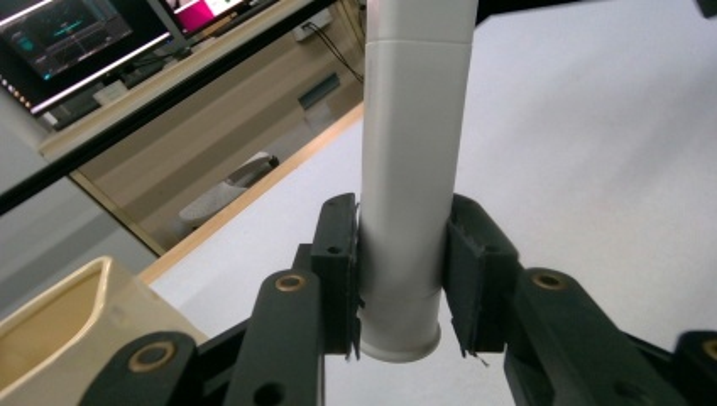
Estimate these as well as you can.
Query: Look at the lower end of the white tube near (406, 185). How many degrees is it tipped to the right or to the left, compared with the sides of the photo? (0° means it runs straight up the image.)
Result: 4 degrees to the left
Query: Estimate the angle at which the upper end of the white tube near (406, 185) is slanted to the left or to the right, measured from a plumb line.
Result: 30 degrees to the right
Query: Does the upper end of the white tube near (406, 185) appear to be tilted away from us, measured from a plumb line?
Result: yes
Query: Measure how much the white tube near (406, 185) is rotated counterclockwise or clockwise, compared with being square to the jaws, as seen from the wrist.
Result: 2 degrees clockwise
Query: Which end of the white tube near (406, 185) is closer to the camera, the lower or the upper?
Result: the upper end
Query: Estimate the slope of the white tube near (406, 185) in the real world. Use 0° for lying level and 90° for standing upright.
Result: 57 degrees
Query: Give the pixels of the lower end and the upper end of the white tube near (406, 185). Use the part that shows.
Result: (395, 361) and (418, 0)
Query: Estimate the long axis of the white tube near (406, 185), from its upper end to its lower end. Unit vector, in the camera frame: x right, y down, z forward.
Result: x=-0.03, y=0.96, z=0.27
